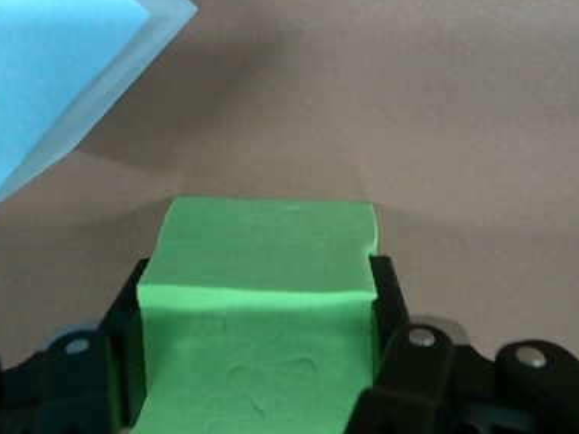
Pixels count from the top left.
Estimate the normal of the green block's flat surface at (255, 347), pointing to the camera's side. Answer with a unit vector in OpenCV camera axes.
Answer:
[-0.03, 0.27, -0.96]
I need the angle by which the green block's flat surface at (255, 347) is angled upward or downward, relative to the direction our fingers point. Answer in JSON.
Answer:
{"direction": "up", "degrees": 5}
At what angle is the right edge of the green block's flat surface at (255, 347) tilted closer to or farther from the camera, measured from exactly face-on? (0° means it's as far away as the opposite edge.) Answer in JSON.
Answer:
{"direction": "closer", "degrees": 5}
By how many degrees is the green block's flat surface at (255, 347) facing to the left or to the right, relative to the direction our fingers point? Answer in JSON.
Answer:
{"direction": "left", "degrees": 1}
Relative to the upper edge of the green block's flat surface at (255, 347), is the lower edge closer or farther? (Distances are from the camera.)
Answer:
farther
